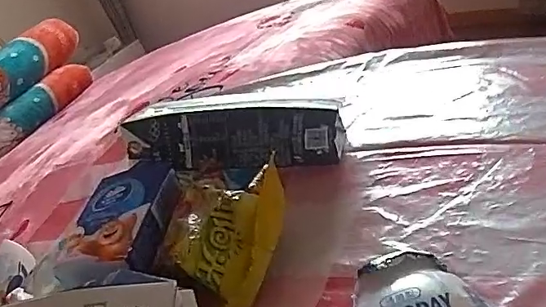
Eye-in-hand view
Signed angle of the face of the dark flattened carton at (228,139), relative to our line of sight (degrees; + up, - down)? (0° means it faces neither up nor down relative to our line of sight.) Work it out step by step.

Normal (right, down, forward): [-0.19, 0.31, -0.93]
Result: -17

